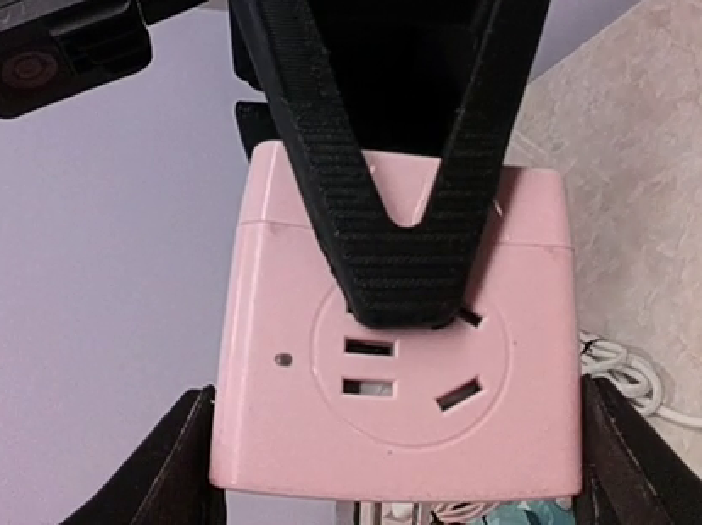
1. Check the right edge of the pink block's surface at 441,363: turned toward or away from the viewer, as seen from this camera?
away
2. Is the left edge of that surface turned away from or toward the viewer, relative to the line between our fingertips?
toward
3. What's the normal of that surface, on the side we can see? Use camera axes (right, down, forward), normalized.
x=0.10, y=-0.25, z=-0.96
